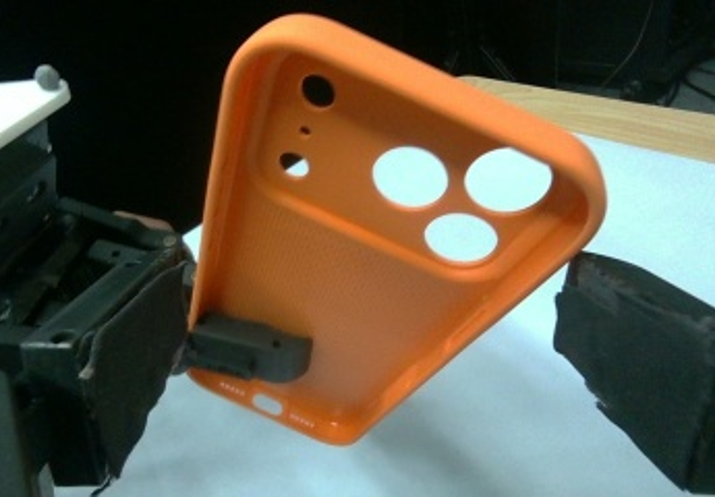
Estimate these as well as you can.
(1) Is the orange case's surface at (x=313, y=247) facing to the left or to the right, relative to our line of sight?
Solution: left
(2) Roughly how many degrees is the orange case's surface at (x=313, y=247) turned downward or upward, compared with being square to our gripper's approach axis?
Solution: 23° down
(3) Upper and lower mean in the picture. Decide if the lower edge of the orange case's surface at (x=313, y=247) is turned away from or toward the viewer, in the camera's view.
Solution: away
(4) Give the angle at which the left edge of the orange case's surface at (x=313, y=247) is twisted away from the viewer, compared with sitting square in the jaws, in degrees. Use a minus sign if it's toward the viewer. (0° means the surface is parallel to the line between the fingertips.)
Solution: 17
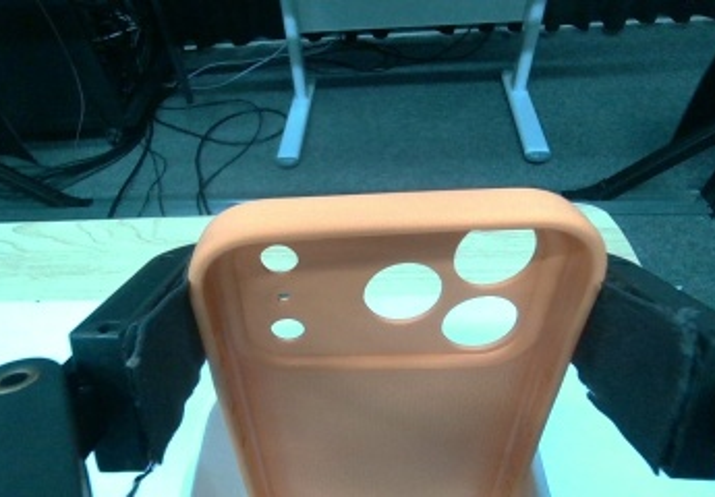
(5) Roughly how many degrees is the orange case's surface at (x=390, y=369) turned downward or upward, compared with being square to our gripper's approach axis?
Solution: 11° down
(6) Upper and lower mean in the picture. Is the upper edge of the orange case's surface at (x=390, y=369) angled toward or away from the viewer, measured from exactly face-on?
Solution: toward
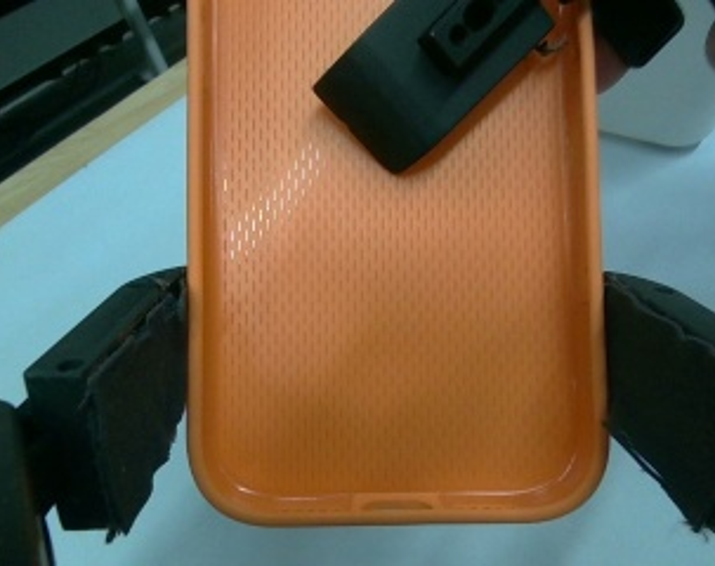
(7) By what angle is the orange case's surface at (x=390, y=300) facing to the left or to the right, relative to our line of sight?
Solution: 5° right
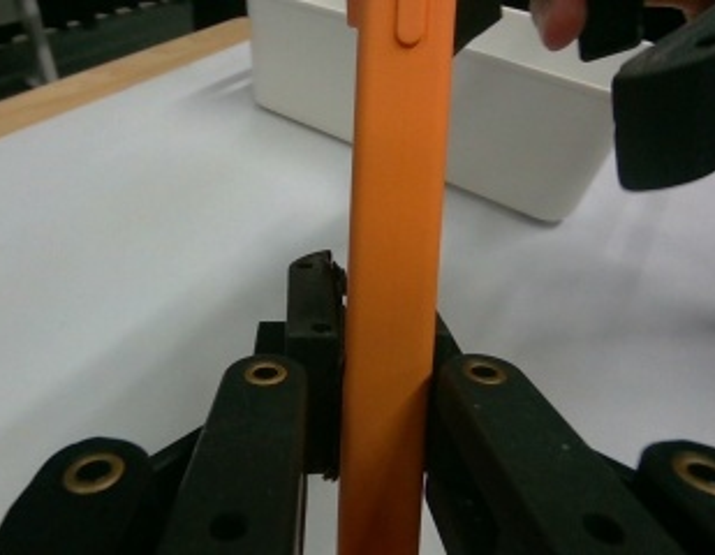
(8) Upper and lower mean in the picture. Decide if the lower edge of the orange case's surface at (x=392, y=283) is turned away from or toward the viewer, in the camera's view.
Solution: away
